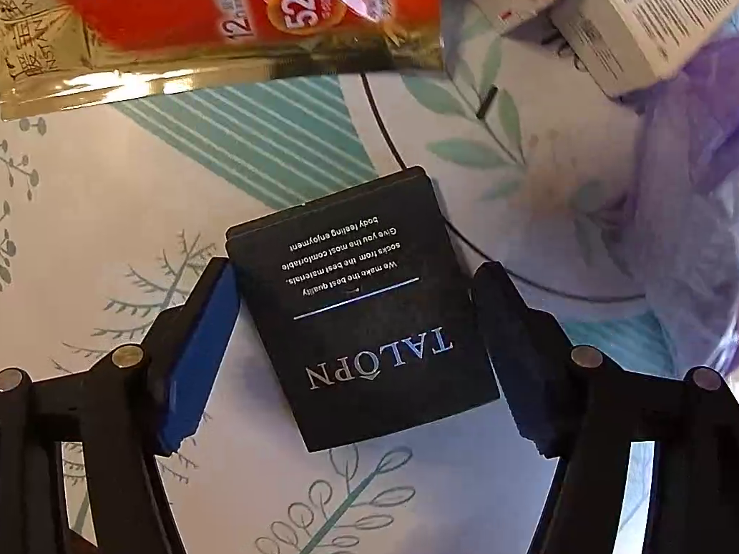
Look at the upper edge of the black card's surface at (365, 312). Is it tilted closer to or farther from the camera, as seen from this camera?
closer to the camera

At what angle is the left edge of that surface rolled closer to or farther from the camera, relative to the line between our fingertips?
farther from the camera by 2°

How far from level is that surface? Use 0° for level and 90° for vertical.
3°

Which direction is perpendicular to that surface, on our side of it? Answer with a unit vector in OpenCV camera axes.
x=0.01, y=0.18, z=-0.98

